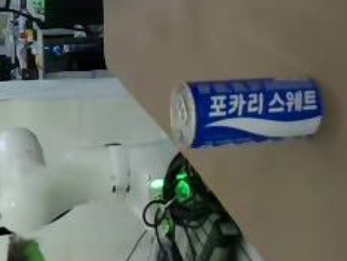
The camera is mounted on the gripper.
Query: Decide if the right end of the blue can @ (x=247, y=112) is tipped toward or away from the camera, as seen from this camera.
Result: away
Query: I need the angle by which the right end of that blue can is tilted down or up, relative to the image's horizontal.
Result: up by 4°
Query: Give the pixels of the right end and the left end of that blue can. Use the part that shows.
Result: (x=322, y=107) and (x=171, y=117)
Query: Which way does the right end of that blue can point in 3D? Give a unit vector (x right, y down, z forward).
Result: (0.94, -0.06, 0.34)
